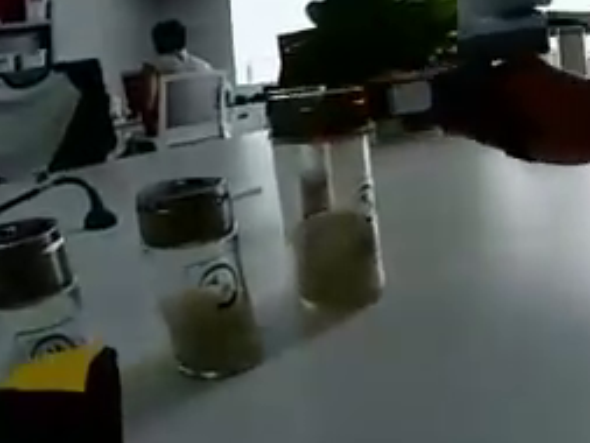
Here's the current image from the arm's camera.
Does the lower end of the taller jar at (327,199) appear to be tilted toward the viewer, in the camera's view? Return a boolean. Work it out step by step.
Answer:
Ends: lower (342,310); upper (314,87)
Axis, upper to lower (right, down, forward): (0.14, 0.95, 0.27)
Result: false
